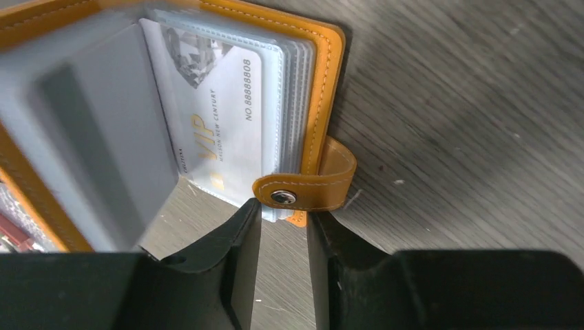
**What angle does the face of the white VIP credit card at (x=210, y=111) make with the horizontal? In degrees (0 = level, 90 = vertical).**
3°.

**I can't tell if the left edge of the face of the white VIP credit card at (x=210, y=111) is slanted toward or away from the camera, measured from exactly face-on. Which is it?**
Away from the camera.

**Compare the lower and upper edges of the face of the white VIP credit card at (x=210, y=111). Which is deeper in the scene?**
The lower edge.

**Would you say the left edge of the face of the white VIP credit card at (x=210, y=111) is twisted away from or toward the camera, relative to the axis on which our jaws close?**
Away from the camera.

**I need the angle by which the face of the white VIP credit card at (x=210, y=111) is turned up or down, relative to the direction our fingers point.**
8° up.

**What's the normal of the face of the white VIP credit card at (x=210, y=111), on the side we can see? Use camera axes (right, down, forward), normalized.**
[-0.41, 0.59, -0.69]

